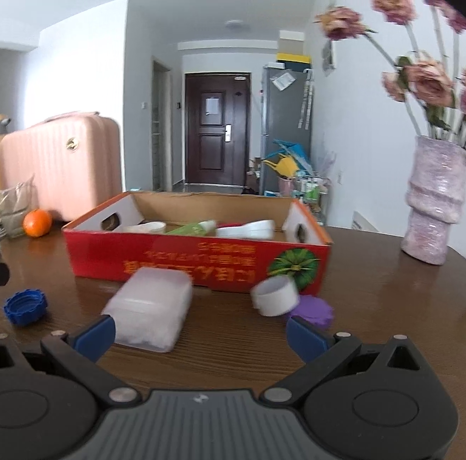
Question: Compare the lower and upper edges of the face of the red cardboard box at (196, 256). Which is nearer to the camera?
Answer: upper

